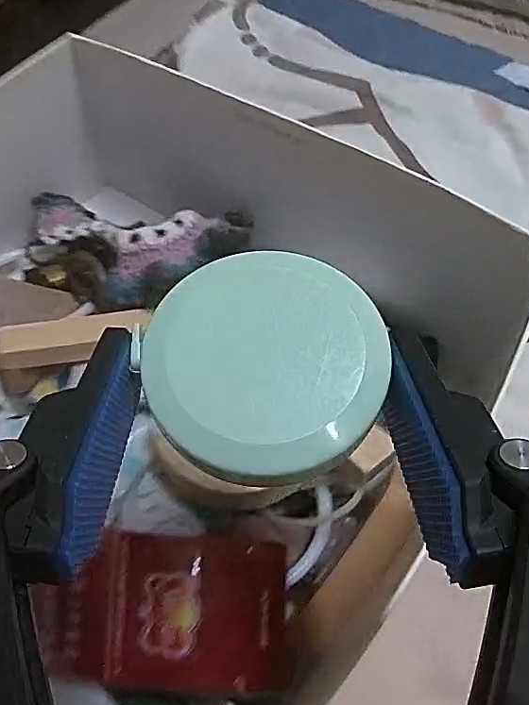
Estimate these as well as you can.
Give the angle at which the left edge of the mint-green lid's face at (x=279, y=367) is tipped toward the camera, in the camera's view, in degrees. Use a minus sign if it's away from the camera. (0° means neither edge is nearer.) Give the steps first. Normal (right, down, forward): (-0.01, -0.46, -0.89)
Result: 1
